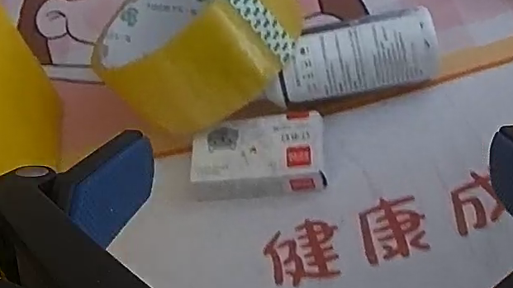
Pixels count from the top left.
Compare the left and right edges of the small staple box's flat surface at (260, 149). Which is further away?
Left.

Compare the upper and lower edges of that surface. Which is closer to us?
Lower.

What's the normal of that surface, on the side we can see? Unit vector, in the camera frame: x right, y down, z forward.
[-0.23, -0.52, -0.82]

